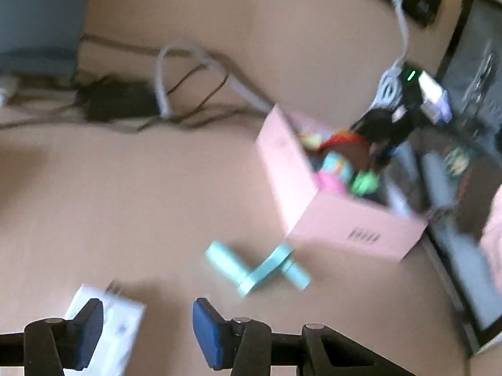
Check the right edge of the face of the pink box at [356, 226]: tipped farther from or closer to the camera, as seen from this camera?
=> farther from the camera
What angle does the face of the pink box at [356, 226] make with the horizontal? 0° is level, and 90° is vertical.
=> 89°
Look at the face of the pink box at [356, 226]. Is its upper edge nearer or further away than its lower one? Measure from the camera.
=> nearer
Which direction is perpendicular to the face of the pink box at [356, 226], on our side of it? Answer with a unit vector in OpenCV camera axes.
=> [0.19, 0.62, -0.76]
